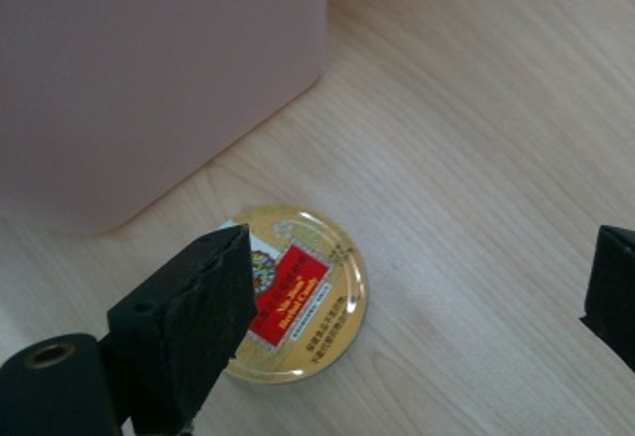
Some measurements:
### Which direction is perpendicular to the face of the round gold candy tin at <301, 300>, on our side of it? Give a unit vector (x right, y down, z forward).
(-0.08, -0.28, -0.96)

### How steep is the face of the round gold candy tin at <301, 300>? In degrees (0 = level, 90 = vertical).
2°

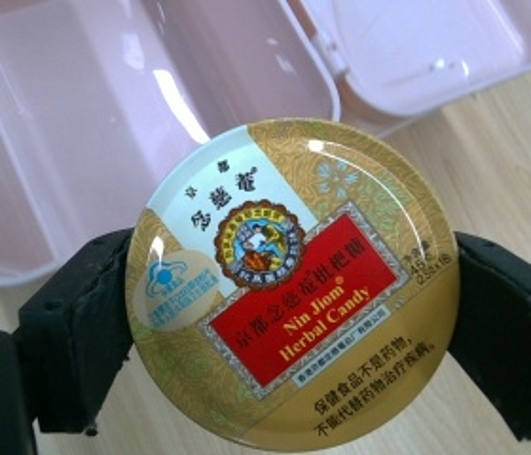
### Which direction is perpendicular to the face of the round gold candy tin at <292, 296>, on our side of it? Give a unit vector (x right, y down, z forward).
(0.07, 0.00, -1.00)

